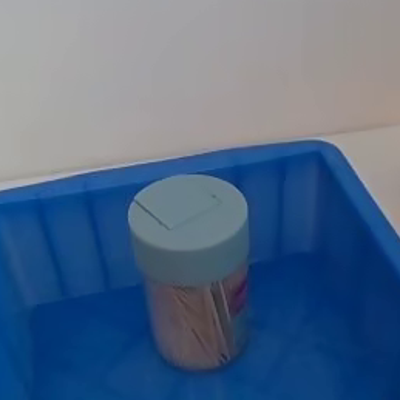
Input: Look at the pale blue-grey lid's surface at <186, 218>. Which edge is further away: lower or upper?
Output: Upper
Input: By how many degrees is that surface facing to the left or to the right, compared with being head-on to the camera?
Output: 2° left
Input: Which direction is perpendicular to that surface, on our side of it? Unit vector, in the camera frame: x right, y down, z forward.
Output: [-0.01, -0.77, -0.64]
